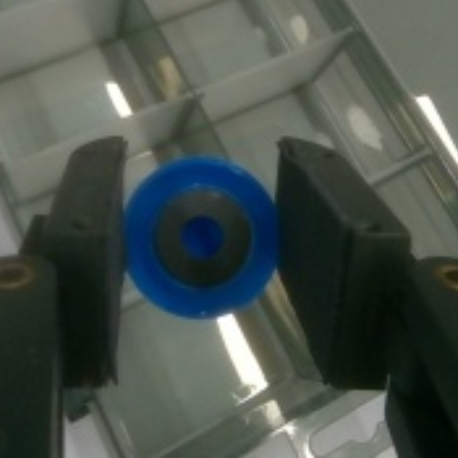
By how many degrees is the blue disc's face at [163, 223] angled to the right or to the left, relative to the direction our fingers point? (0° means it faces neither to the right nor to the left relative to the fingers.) to the left by 5 degrees
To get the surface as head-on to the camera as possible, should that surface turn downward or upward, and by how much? turn it upward by 5 degrees
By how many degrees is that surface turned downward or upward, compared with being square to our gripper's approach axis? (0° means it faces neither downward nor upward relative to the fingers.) upward by 21 degrees
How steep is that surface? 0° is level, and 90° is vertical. 19 degrees
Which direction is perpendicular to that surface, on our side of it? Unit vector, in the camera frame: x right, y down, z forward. [0.06, 0.09, -0.99]
